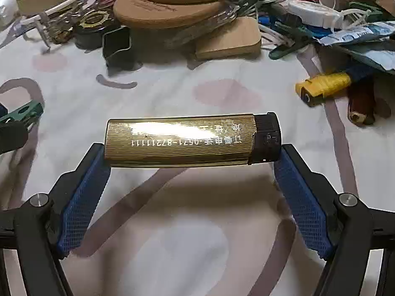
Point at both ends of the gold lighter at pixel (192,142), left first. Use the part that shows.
(104,143) and (280,137)
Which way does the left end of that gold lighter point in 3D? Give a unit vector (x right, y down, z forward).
x=-1.00, y=0.04, z=0.01
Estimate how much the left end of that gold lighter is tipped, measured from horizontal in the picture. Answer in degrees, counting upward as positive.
-2
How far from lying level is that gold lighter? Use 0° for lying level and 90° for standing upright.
0 deg
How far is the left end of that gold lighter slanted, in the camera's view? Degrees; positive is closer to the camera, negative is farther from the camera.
-2
